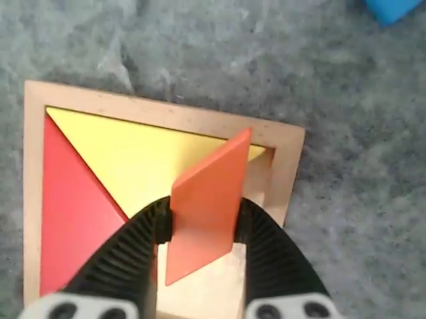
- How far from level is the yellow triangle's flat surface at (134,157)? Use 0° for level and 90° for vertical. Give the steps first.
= Normal (right, down, forward): x=-0.16, y=0.26, z=-0.95
Up: x=-0.16, y=0.24, z=-0.96
Result: 1°.
